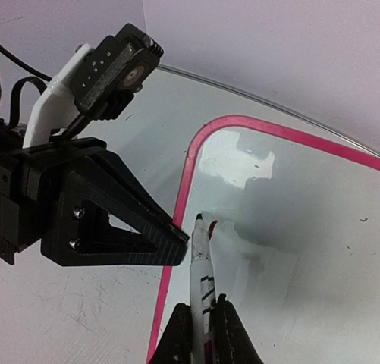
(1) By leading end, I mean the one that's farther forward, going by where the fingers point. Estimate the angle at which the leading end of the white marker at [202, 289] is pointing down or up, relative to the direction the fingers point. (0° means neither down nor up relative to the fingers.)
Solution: Up by 2°
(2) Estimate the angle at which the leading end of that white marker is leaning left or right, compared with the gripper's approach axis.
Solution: Left by 1°
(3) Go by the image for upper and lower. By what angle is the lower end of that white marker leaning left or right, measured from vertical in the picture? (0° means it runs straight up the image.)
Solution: Right by 2°
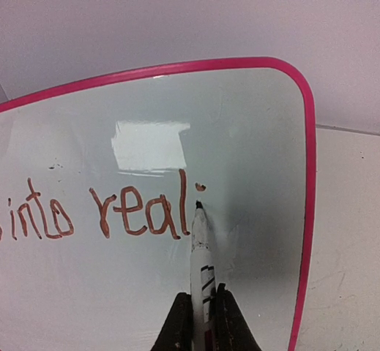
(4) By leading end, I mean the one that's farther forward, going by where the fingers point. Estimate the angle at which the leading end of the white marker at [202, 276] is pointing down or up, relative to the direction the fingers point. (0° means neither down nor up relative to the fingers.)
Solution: Down by 4°
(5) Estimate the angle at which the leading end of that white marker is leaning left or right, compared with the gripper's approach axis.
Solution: Left by 1°
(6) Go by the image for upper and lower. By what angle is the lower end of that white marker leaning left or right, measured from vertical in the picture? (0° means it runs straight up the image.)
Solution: Right by 1°
